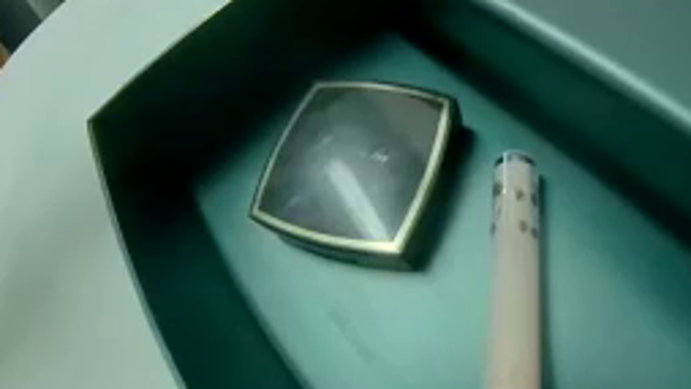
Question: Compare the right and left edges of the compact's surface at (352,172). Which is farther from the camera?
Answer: Left

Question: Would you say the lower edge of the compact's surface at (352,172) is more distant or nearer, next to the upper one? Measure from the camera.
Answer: Nearer

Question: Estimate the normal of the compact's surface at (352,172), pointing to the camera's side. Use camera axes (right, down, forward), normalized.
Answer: [-0.39, -0.42, -0.82]

